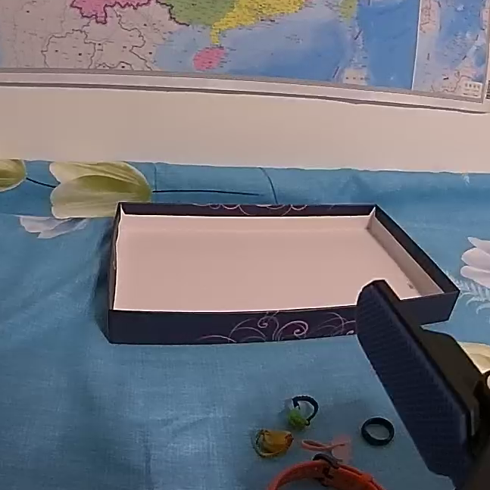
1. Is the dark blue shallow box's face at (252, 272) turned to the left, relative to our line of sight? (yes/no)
no
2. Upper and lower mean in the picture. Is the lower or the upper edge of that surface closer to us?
lower
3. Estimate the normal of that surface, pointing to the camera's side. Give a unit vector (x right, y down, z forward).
x=0.13, y=-0.86, z=-0.49
